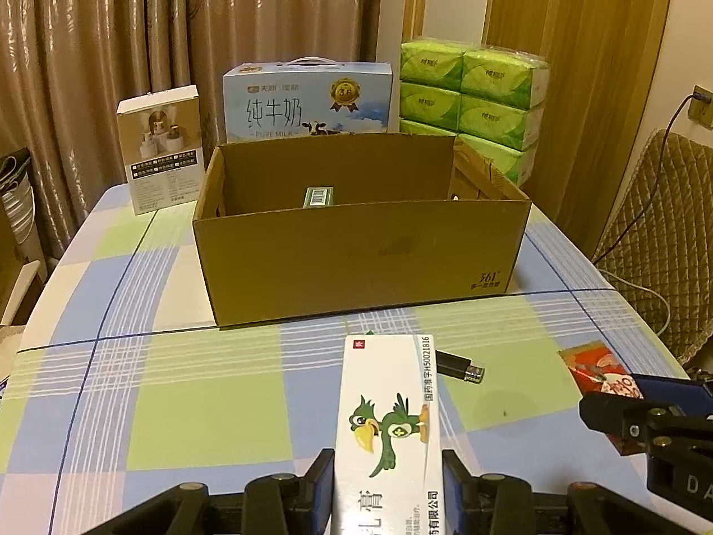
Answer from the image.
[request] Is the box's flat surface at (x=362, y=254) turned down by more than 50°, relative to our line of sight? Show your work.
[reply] Normal (right, down, forward): [0.20, 0.58, -0.79]
Result: No.
